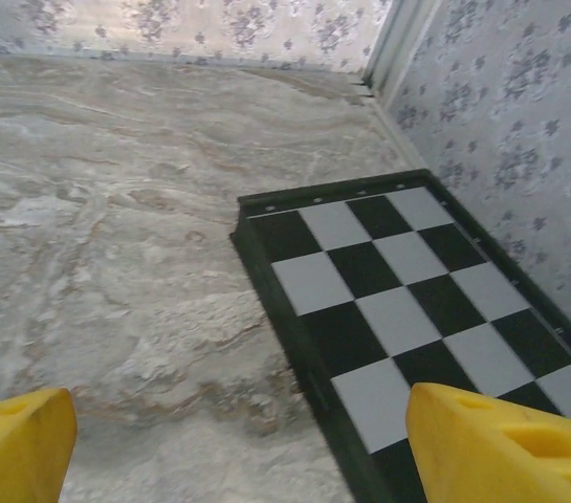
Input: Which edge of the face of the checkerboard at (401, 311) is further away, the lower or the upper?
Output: The upper edge.
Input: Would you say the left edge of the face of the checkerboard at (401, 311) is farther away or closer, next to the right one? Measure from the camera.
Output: Closer.
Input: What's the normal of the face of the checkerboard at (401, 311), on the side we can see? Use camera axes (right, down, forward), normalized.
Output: [0.24, -0.62, -0.74]
